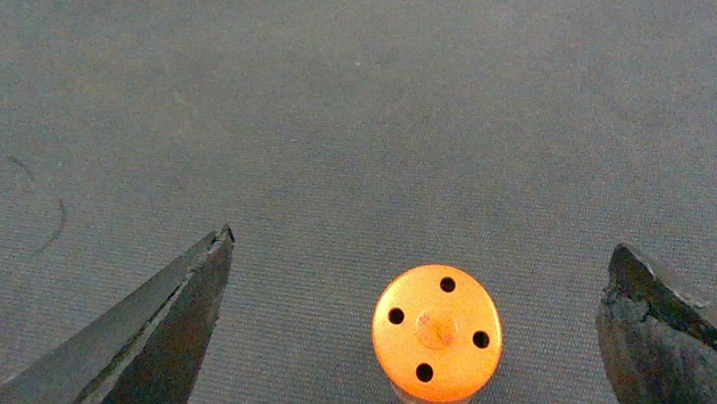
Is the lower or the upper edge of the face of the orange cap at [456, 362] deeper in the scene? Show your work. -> Normal (right, down, forward): (-0.10, -0.48, -0.87)
Result: upper
